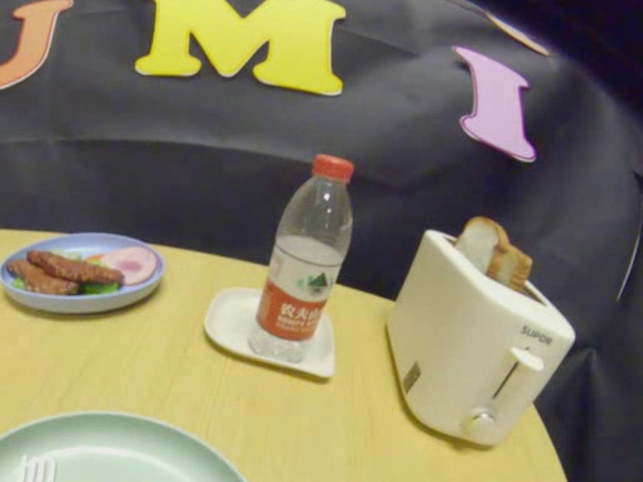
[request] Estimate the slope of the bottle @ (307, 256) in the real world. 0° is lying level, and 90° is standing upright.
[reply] 88 deg
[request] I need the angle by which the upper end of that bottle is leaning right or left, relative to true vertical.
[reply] 0 deg
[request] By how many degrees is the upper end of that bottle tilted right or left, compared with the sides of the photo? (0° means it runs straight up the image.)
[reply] 16 deg right
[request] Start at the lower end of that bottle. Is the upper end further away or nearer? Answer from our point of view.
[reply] nearer
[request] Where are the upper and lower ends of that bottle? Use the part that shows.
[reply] (333, 156) and (273, 358)
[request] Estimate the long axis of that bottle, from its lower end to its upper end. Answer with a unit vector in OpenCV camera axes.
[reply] [0.28, -0.94, -0.21]
